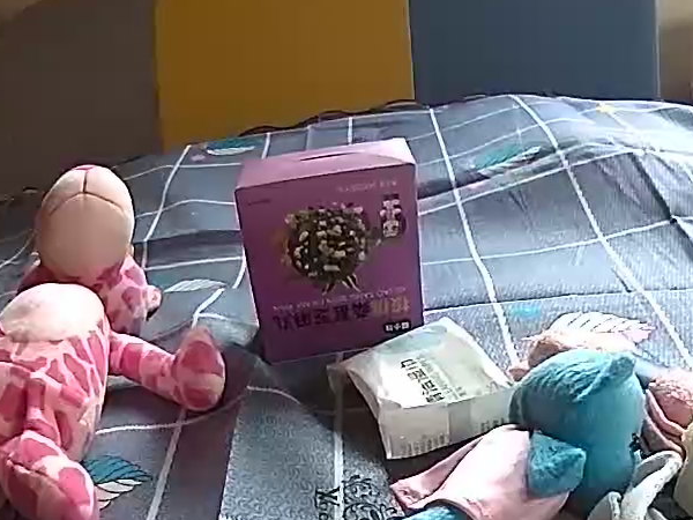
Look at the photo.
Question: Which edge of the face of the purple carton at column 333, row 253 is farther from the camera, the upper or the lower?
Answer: The lower edge

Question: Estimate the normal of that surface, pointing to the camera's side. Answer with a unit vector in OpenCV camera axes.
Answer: [0.05, 0.40, -0.92]

